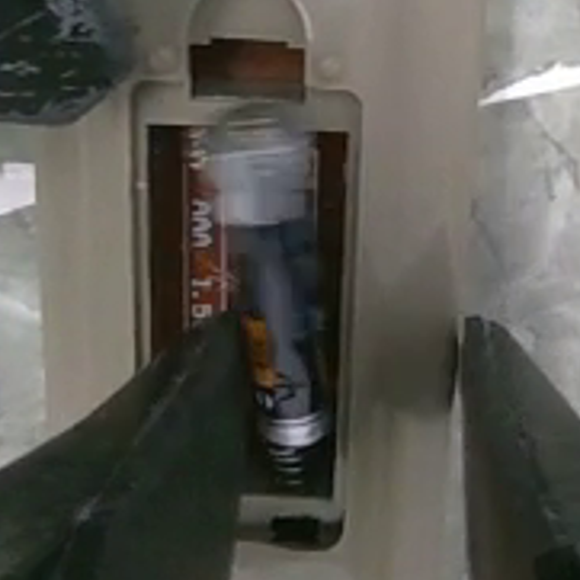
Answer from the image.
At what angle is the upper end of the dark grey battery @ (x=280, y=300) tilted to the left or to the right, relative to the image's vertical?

7° to the left.

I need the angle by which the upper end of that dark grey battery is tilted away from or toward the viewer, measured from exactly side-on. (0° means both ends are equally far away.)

26° toward the viewer.

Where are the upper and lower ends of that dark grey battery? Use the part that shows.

(x=254, y=105) and (x=306, y=498)

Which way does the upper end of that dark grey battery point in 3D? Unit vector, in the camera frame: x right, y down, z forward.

[-0.12, -0.90, -0.43]

